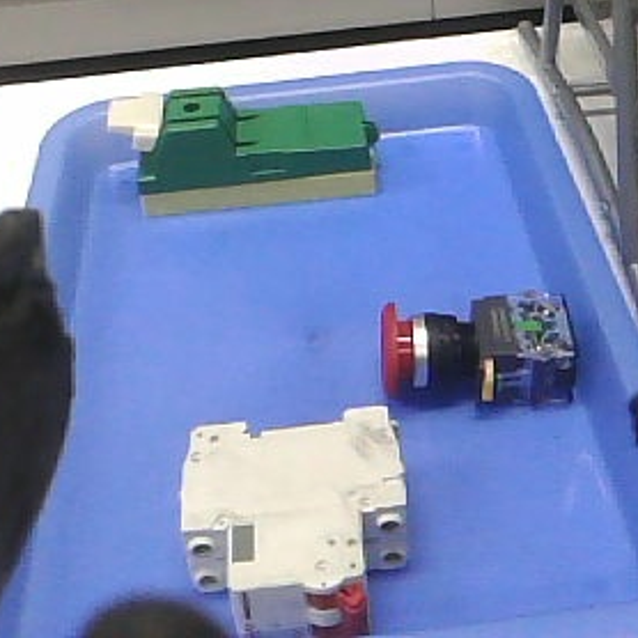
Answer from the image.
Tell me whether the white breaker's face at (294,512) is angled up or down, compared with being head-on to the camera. up
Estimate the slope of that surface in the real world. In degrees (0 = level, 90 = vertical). 1°
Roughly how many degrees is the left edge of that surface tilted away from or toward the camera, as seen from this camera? away by 6°
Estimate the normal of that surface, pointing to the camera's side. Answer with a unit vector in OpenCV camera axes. (-0.07, -0.69, -0.72)
